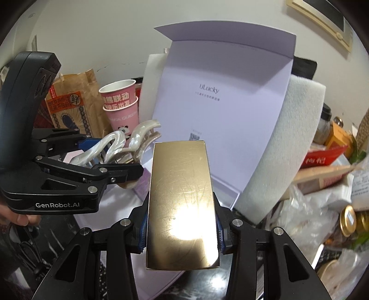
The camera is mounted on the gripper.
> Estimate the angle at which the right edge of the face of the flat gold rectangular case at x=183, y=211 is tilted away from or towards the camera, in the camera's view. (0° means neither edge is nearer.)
2 deg towards the camera
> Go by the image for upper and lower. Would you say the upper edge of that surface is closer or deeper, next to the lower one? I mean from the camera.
deeper
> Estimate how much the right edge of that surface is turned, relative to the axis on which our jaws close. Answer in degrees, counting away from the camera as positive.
-3
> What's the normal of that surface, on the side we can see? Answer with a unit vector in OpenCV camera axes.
x=-0.04, y=-0.63, z=-0.78
